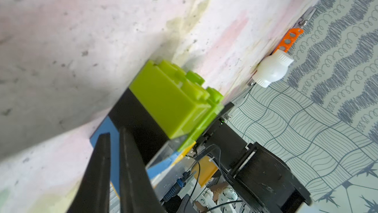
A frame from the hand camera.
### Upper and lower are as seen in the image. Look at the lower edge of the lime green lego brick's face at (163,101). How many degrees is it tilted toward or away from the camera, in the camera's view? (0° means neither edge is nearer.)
Away from the camera by 1°

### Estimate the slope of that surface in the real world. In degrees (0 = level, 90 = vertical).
85°

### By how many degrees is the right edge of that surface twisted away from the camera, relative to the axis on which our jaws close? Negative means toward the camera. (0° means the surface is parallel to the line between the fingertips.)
-29

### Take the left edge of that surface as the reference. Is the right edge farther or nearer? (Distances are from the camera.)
Nearer

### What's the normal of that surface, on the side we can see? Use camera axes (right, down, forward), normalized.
x=-0.17, y=0.03, z=-0.98

